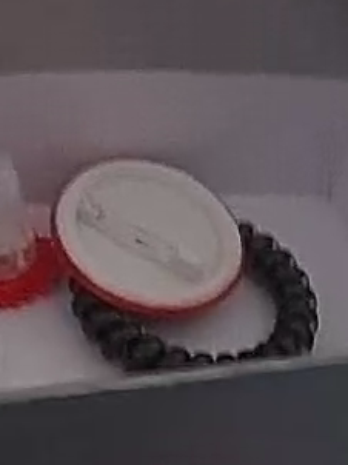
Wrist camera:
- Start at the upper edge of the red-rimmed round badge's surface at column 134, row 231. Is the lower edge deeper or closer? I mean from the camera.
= Closer.
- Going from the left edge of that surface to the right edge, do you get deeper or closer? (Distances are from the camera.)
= Deeper.
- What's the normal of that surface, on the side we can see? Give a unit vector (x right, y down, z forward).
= (0.28, -0.65, -0.71)
